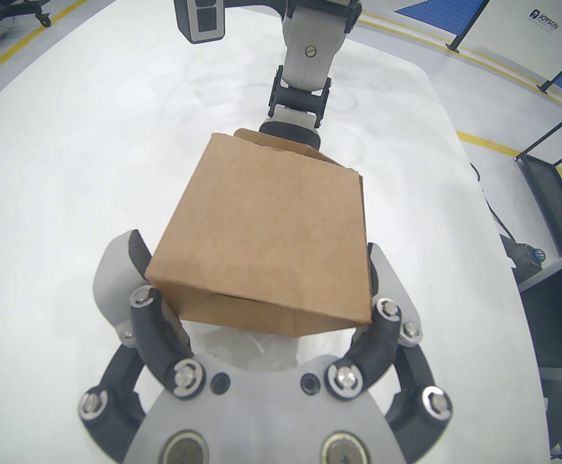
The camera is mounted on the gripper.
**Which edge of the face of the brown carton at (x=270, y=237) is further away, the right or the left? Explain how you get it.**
Normal (right, down, forward): x=0.25, y=-0.48, z=-0.84
Result: The right edge

